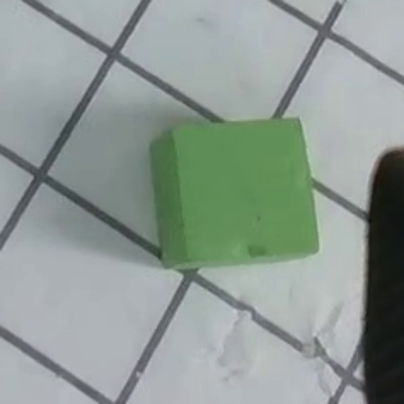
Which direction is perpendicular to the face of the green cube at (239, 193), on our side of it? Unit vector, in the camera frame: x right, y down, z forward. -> x=0.20, y=-0.12, z=-0.97
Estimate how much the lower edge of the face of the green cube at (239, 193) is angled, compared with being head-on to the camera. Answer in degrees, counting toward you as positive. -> 7
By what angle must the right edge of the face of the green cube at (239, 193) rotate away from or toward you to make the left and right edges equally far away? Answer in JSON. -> {"turn": "toward", "degrees": 13}
